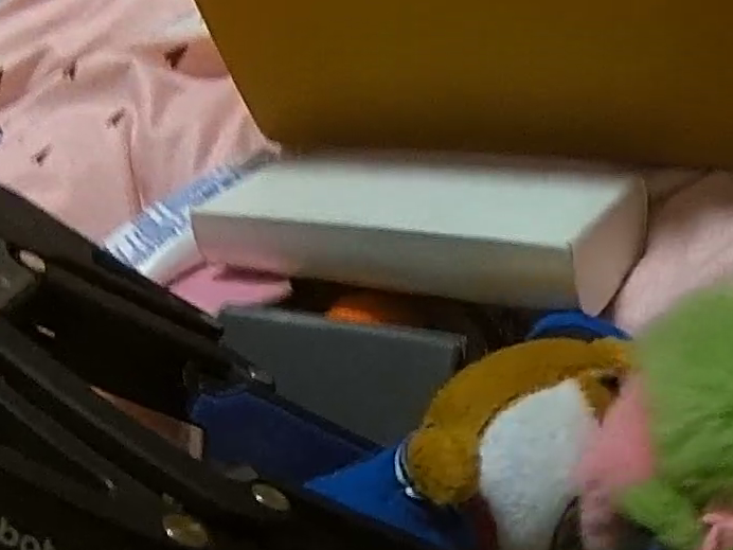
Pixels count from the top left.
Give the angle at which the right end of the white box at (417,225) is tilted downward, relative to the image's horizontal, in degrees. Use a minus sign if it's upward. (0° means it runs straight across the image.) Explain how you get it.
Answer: Ends: right (644,250); left (193,205)
Result: 6
